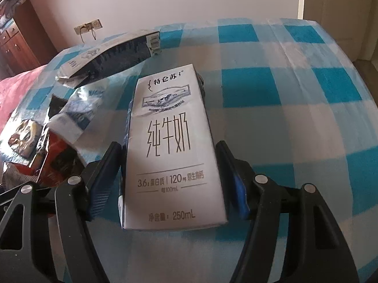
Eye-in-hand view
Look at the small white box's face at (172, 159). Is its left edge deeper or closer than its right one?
Deeper

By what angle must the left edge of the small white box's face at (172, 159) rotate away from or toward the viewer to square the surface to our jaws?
Turn it 16 degrees toward the viewer

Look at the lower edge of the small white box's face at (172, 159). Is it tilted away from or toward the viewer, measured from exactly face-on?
Toward

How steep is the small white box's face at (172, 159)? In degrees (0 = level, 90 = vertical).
4 degrees

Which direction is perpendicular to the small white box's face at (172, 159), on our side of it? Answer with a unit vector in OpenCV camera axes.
[-0.18, -0.51, -0.84]

